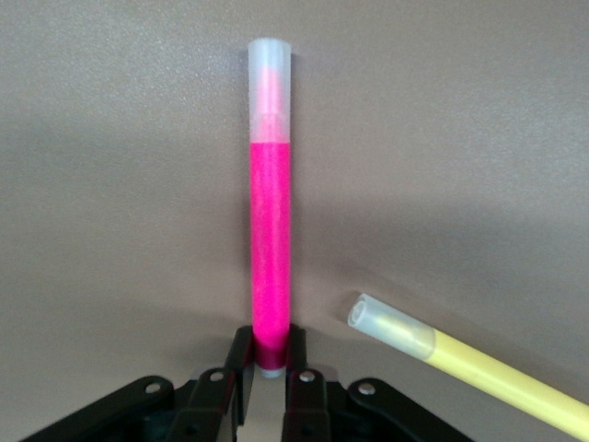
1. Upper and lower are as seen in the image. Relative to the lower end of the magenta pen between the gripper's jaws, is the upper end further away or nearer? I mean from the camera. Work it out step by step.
Ends: upper (x=269, y=38); lower (x=271, y=377)
Axis, lower to upper (right, down, forward): (0.01, -0.98, -0.19)
Result: Nearer
